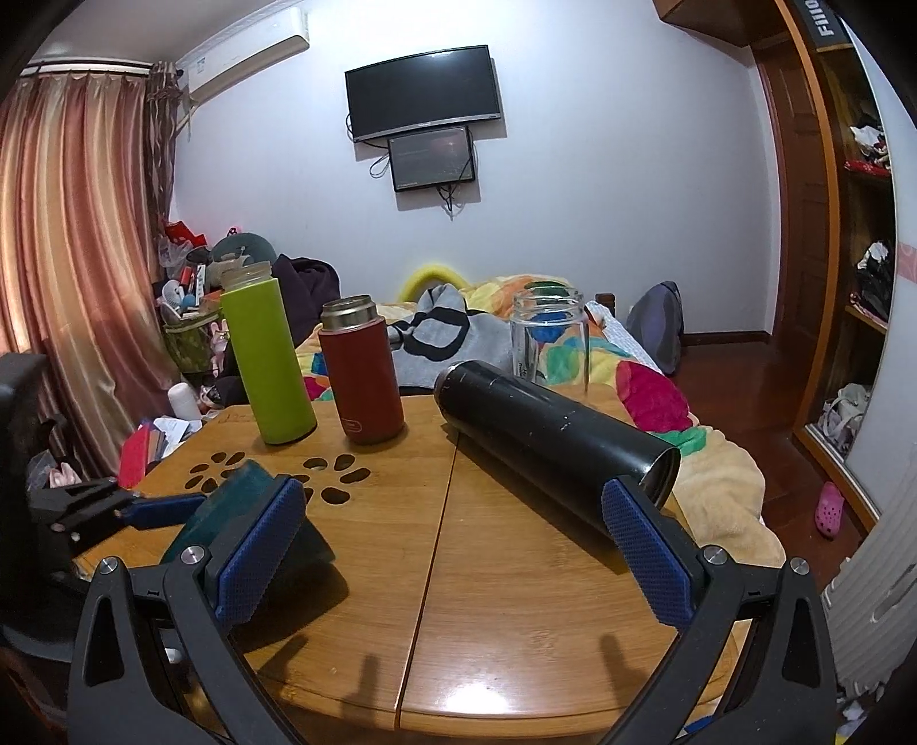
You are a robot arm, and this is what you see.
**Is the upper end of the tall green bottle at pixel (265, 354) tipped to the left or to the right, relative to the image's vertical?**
To the left.

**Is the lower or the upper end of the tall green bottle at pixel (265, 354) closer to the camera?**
The upper end.

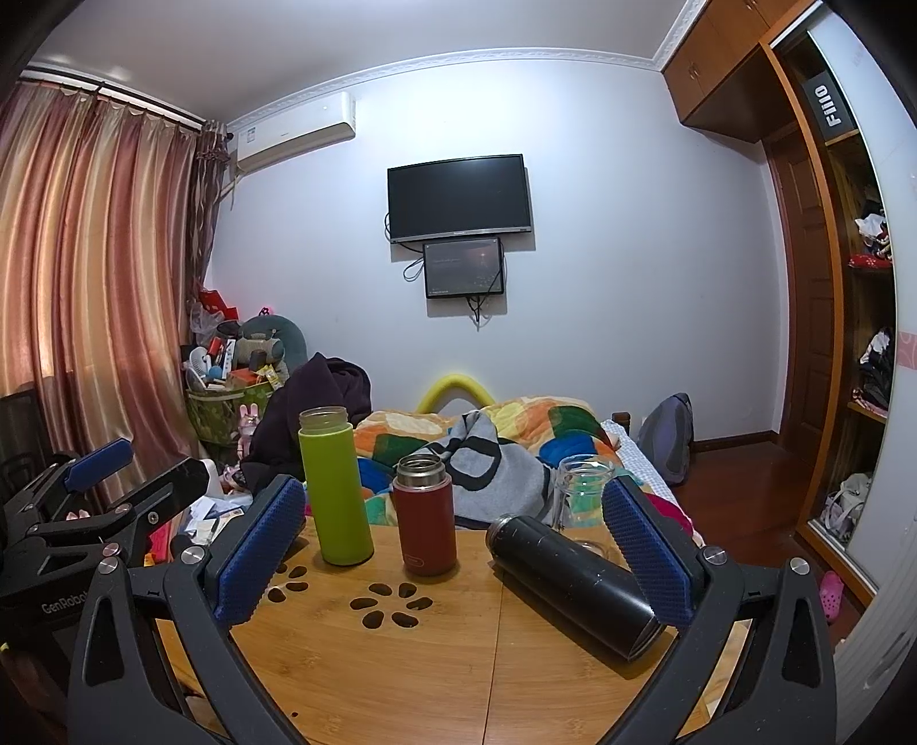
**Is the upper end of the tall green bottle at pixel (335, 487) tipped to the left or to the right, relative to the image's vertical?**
To the left.

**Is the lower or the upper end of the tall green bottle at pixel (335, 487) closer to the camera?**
The upper end.

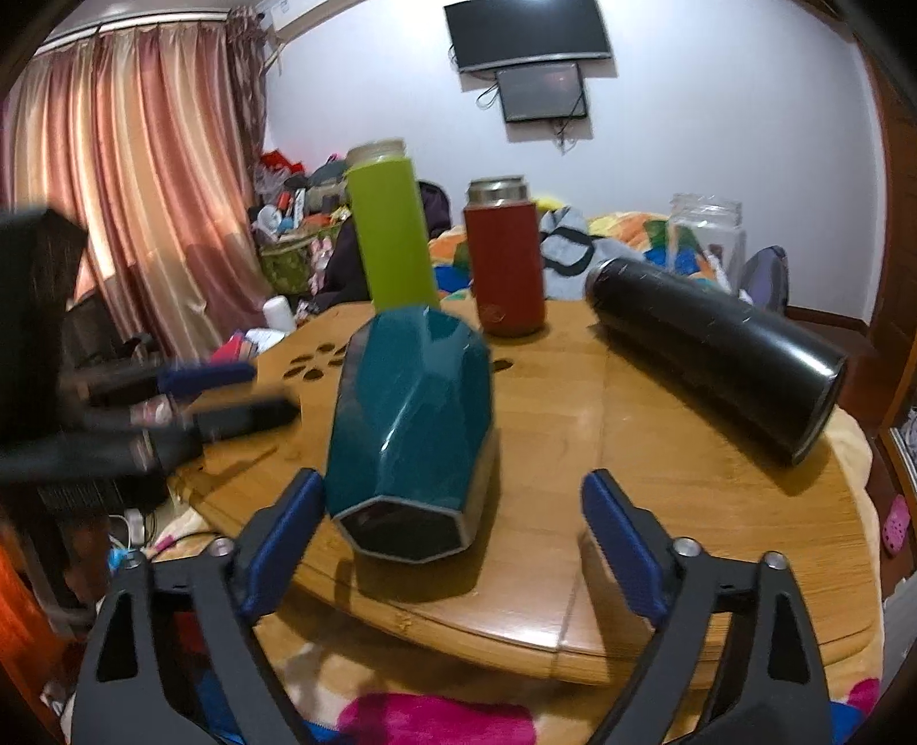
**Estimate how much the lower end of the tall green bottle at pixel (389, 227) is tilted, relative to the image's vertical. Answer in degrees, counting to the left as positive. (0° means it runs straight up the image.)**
-13

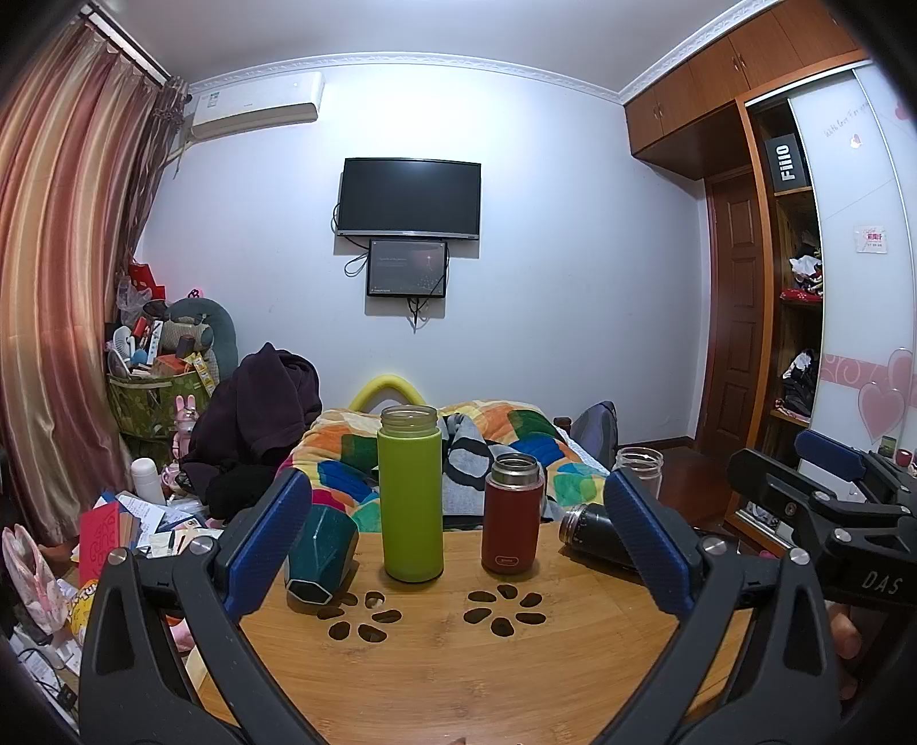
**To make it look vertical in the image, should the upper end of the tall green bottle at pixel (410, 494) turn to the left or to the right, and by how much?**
Turn it 1 degree to the right.

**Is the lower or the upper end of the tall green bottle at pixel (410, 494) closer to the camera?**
The upper end.

